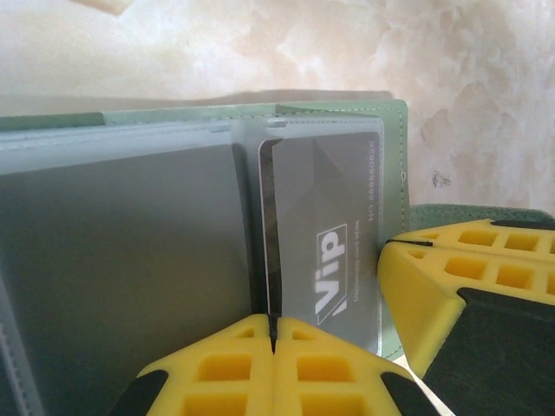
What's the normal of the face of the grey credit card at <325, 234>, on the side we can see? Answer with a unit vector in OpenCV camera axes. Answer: [0.68, 0.10, -0.73]
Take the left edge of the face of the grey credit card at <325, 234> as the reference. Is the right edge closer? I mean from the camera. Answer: no
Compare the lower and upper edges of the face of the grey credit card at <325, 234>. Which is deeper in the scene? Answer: the lower edge
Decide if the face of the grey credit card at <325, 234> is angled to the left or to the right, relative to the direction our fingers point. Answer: to the right
